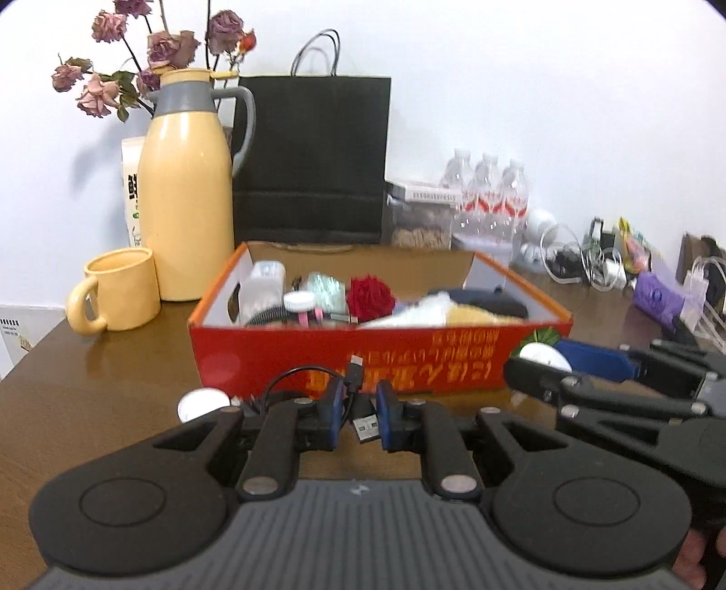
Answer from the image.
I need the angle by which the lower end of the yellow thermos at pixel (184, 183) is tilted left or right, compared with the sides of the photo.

2 degrees right.

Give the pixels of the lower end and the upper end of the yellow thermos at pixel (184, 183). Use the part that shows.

(196, 300) and (187, 68)

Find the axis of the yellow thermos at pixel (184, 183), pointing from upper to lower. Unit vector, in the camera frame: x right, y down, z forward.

[0.01, 0.96, 0.29]

